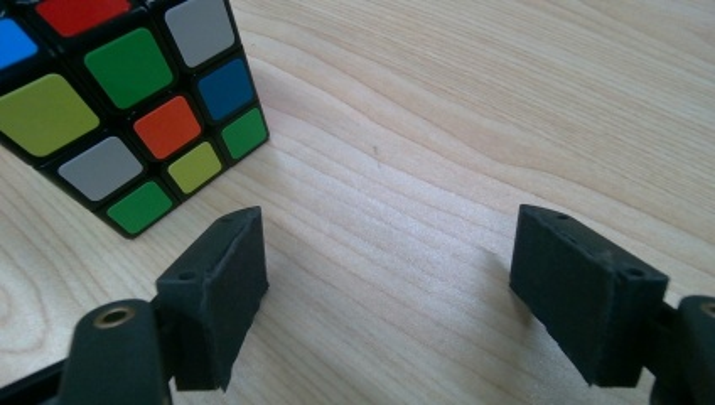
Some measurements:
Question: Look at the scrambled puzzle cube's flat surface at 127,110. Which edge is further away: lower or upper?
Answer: Lower.

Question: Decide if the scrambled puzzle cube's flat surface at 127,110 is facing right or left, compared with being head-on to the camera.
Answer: Right.

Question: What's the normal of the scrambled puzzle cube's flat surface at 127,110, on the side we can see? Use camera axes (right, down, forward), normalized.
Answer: x=0.71, y=0.53, z=-0.47

